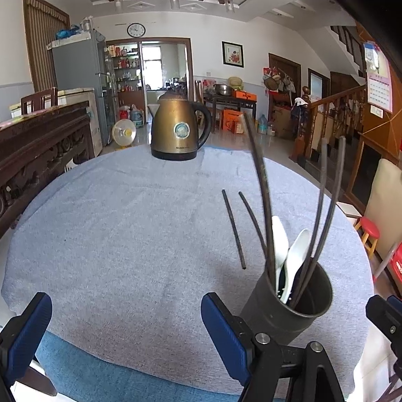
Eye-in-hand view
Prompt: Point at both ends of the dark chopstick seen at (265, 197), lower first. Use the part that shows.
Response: (270, 285) and (244, 112)

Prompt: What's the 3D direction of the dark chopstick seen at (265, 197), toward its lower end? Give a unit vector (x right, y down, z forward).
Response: (0.20, 0.97, 0.14)

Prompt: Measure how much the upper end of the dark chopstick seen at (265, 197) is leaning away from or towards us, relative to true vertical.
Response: 14° away

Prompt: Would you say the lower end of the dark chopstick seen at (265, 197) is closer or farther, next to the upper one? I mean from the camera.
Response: farther

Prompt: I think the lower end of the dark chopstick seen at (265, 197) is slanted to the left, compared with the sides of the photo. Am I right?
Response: no

